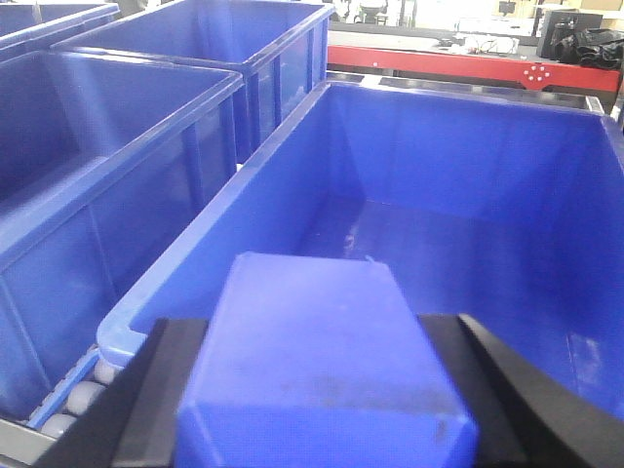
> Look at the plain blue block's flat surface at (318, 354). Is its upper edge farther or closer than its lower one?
farther
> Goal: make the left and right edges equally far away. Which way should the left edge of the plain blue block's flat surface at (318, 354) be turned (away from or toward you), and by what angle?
turn it away from me by 5 deg
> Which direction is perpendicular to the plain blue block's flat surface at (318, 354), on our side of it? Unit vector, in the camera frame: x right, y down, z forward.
(0.05, -0.92, -0.38)
